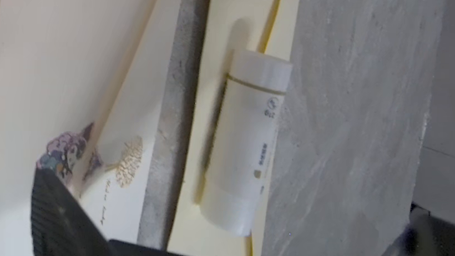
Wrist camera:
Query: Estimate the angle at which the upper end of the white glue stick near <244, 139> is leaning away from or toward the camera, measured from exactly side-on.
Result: 15° toward
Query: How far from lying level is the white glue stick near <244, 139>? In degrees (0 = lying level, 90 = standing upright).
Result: 0°
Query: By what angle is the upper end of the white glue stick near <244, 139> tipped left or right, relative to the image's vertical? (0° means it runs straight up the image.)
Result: 12° right
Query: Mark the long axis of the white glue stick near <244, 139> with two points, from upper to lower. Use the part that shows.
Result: <262, 53> and <224, 230>
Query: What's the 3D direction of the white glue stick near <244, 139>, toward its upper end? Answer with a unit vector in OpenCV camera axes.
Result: x=0.27, y=-0.93, z=-0.24
